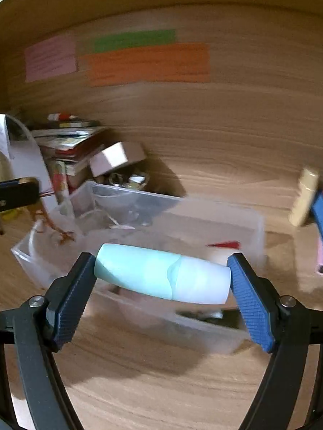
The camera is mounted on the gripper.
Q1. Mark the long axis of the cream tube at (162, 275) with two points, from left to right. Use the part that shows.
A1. (96, 258) and (229, 288)

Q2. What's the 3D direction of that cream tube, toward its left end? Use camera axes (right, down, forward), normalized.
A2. (-0.97, -0.19, 0.15)

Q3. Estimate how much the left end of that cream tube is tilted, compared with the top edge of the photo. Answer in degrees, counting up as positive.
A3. 13

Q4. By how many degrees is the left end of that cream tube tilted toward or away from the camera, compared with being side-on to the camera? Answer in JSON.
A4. {"direction": "away", "degrees": 5}

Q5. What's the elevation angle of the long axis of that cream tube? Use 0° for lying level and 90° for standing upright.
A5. 6°

